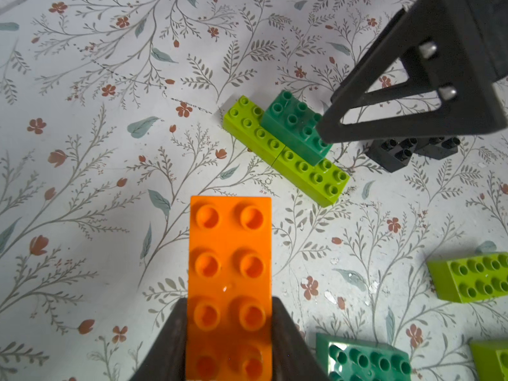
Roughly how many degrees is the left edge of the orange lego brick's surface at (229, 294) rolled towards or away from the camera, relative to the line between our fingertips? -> towards by 2°
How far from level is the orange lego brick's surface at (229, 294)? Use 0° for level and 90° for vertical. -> 9°
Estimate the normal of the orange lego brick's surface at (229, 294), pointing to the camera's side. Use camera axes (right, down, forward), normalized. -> x=0.14, y=-0.11, z=-0.98
